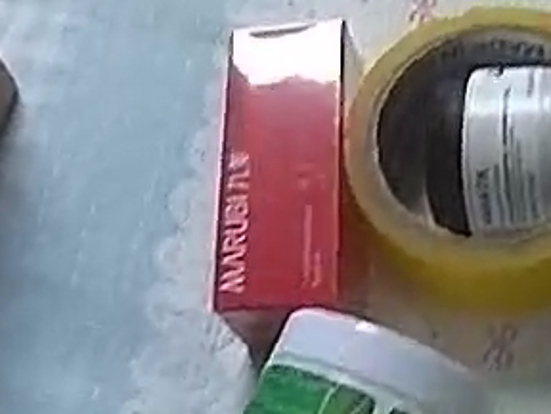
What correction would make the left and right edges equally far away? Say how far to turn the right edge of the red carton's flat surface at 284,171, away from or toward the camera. turn it away from the camera by 16 degrees
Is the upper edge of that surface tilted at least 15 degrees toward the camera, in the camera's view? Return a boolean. false
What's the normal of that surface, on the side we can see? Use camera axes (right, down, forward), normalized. [-0.26, -0.42, -0.87]
